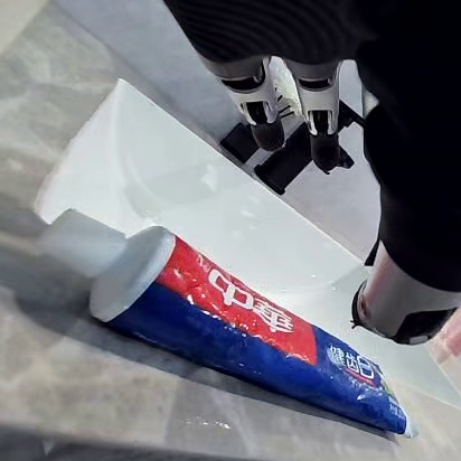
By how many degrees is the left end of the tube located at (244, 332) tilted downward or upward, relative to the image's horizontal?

27° up

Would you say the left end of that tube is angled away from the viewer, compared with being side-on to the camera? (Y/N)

N

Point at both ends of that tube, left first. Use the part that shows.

(45, 229) and (418, 422)

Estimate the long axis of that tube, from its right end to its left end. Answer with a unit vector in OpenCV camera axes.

(-0.72, -0.57, -0.40)

